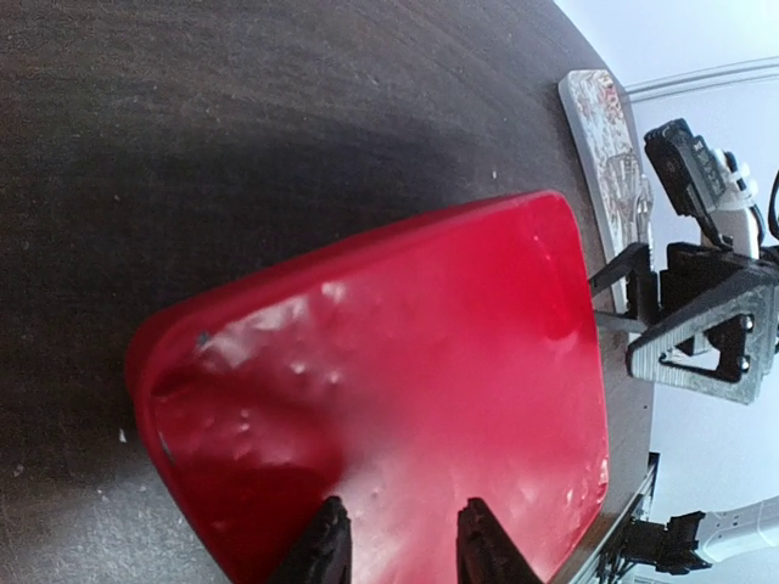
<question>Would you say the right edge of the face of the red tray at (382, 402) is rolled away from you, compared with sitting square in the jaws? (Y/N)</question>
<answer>Y</answer>
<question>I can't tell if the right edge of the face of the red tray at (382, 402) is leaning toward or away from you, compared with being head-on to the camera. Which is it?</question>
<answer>away</answer>
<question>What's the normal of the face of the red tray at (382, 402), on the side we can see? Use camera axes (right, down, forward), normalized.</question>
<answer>(0.63, -0.05, -0.77)</answer>
